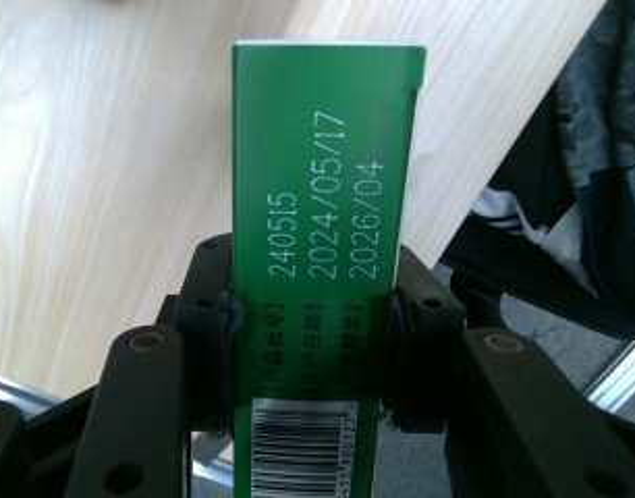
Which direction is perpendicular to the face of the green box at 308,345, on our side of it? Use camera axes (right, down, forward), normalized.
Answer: (0.08, 0.25, -0.96)
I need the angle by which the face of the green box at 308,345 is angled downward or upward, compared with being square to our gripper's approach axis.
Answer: 3° up
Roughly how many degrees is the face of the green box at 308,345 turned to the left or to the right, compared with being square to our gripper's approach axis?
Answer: 2° left
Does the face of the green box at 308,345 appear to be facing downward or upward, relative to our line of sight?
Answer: Down
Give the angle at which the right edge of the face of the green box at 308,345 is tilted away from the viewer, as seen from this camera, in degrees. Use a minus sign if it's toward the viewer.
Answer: 4
